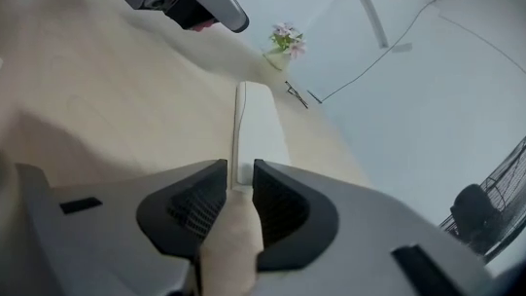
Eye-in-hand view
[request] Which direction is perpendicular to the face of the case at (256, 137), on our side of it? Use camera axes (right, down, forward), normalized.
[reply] (0.42, -0.50, -0.76)
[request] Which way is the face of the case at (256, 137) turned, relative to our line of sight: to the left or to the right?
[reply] Right
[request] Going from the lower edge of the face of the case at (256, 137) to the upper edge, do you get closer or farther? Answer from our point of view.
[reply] Farther
